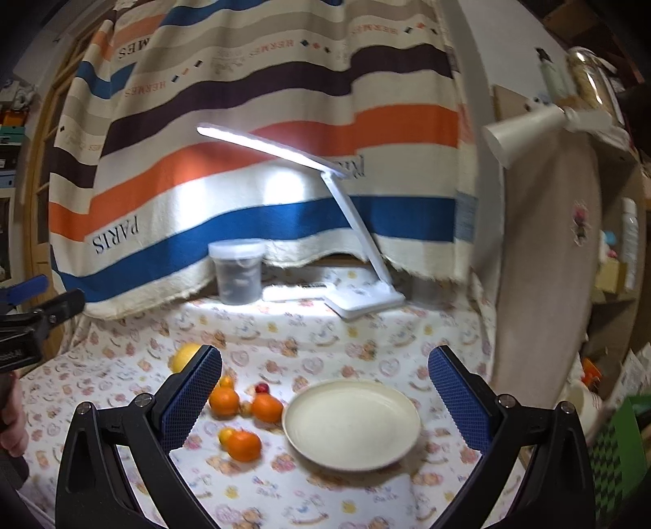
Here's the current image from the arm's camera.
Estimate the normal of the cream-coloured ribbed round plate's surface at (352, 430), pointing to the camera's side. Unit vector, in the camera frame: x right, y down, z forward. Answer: (0.01, -0.98, -0.18)
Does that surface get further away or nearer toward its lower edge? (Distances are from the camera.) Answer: nearer
